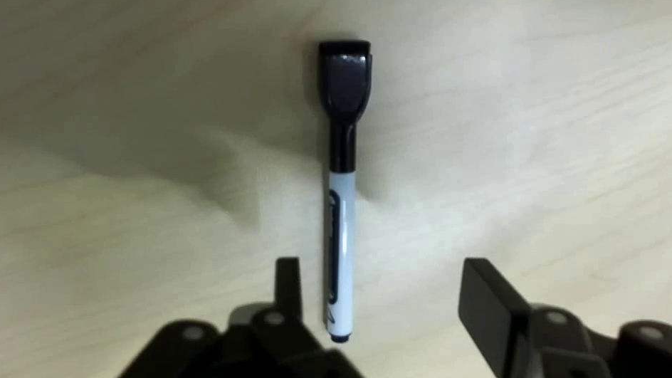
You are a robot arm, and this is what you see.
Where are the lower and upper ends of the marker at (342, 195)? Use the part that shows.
(339, 342) and (346, 41)
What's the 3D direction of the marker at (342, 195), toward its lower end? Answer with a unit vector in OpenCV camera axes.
x=-0.01, y=0.96, z=0.28
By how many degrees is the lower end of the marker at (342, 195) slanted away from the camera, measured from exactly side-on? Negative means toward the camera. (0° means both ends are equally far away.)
18
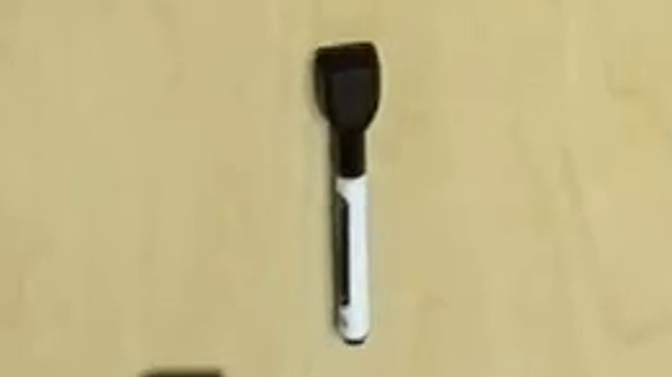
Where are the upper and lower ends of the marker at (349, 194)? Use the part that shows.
(345, 42) and (354, 344)
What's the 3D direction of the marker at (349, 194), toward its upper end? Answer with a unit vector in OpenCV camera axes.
x=-0.03, y=-0.78, z=-0.63
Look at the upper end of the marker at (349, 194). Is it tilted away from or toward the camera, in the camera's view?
toward
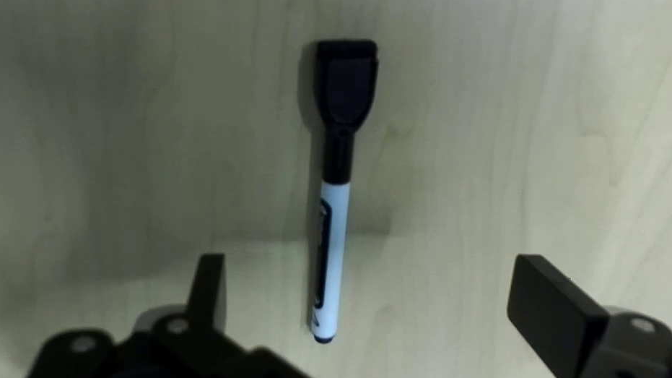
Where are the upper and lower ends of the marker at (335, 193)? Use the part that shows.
(348, 39) and (323, 343)
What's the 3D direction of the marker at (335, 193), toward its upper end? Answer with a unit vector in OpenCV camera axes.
x=0.07, y=-0.87, z=-0.48
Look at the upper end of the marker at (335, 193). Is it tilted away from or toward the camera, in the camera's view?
toward
